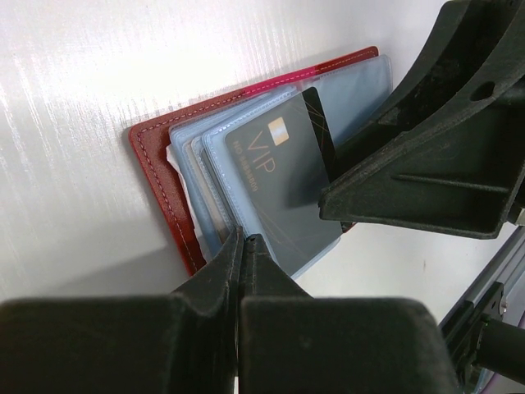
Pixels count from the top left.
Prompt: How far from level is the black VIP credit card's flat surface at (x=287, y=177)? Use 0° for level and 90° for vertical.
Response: 5°

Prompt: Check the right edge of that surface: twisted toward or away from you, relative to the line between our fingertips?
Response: away from me

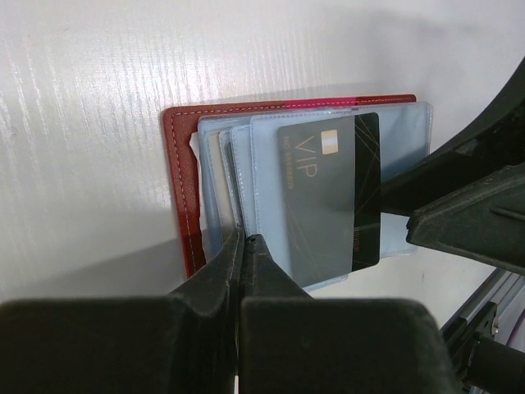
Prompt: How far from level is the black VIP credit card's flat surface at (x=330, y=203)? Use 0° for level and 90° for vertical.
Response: 16°

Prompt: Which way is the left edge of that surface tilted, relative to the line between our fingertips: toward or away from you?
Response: toward me

